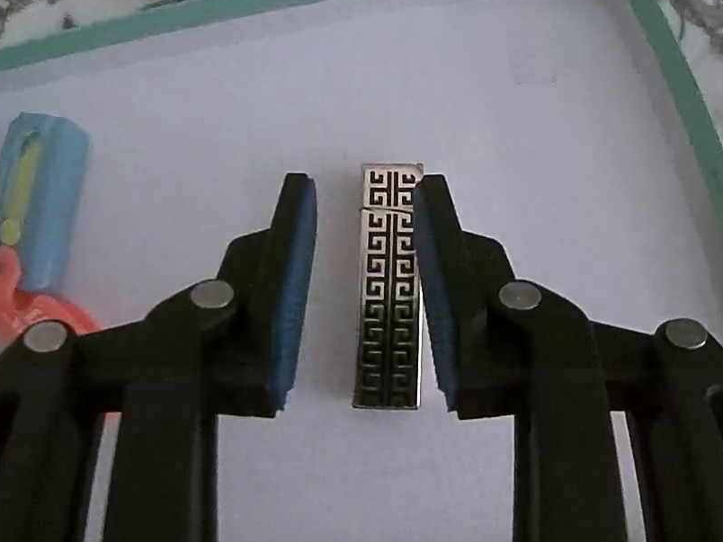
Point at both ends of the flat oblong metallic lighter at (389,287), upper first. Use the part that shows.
(388,163) and (388,410)
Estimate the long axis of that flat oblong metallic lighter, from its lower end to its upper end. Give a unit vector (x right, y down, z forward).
x=0.01, y=-0.99, z=0.11
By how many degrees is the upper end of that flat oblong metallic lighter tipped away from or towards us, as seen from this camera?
5° away from us.
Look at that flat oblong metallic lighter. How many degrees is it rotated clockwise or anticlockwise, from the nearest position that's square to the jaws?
1° clockwise.
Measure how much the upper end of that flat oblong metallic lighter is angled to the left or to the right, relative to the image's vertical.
0°.
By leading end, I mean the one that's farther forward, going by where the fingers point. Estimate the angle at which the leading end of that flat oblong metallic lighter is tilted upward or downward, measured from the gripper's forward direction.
46° upward.
